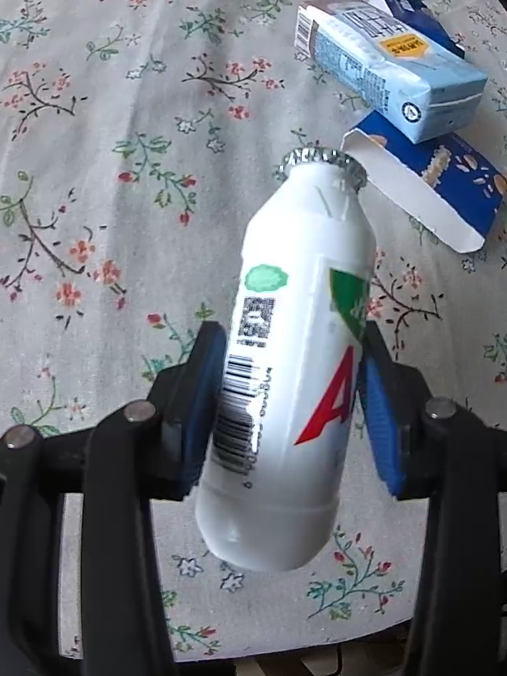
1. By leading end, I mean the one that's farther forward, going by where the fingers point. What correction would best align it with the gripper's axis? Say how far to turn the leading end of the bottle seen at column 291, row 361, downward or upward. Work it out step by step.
Ends: upper column 325, row 147; lower column 252, row 570
Axis, lower to upper (right, down, forward): (0.18, -0.98, 0.06)
Fingers: (0.06, -0.50, 0.86)
Result: turn it 56° downward
